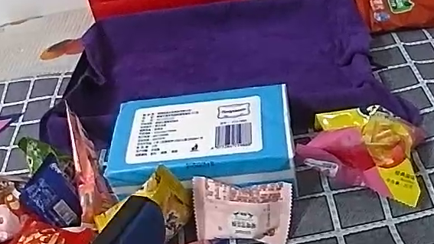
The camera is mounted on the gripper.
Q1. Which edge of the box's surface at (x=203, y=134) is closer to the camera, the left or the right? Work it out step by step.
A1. Normal (right, down, forward): x=-0.20, y=-0.70, z=-0.69
Result: Right

